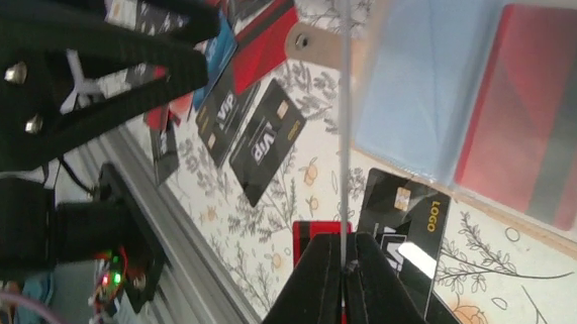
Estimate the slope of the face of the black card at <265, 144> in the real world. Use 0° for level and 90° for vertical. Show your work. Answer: Normal (right, down, forward): (-0.78, -0.04, -0.62)
Up: (-0.78, -0.04, -0.63)
Result: 0 degrees
